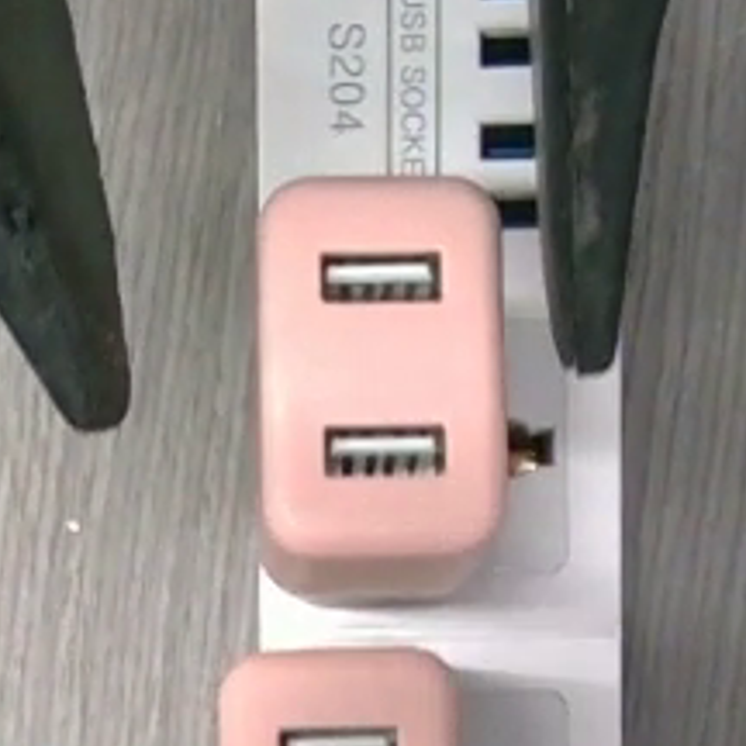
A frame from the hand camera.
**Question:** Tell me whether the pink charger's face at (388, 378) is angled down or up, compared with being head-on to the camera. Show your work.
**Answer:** Normal (right, down, forward): x=0.06, y=-0.24, z=-0.97
Result: Up

